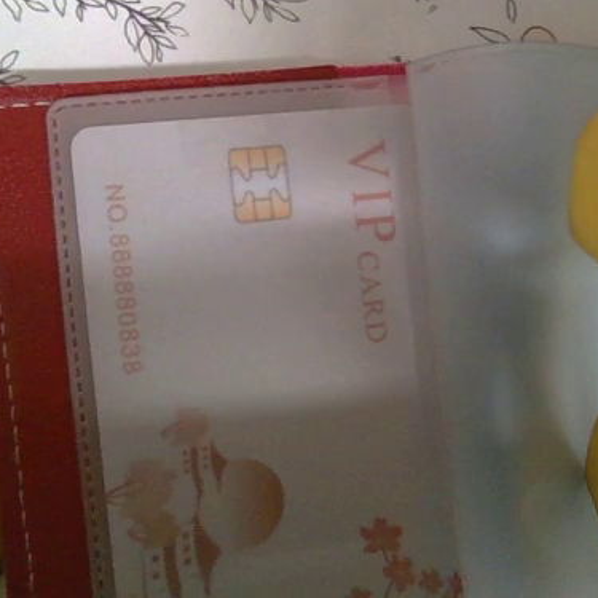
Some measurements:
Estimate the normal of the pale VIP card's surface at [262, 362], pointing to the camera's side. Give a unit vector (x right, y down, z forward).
(0.17, 0.05, -0.98)

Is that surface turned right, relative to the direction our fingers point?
Yes.

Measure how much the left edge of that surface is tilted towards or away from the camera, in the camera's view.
6° towards.

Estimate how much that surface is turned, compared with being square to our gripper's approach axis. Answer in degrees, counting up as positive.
30

